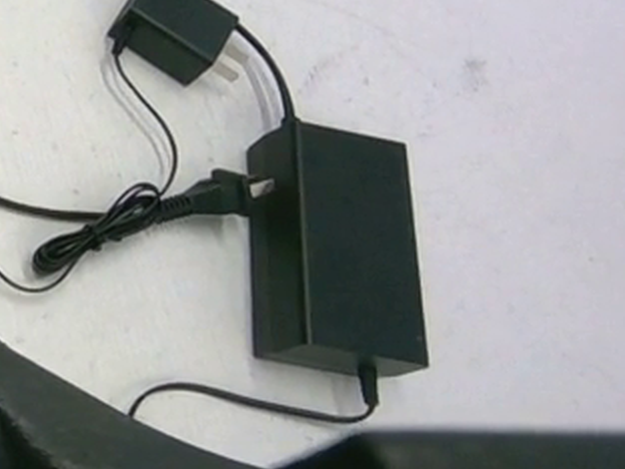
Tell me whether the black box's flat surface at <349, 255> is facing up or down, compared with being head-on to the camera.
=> Up
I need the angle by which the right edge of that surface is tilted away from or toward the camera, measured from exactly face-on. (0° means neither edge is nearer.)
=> Away by 39 degrees
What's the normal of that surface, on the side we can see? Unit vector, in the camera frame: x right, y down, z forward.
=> [0.58, -0.29, -0.76]
